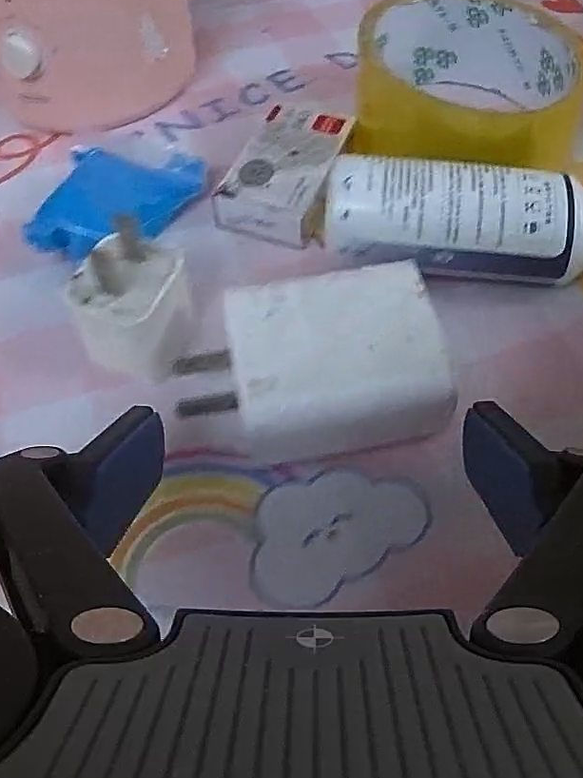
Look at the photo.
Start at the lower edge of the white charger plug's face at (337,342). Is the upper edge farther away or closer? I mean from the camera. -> farther away
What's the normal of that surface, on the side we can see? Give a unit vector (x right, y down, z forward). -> [-0.02, -0.48, -0.88]
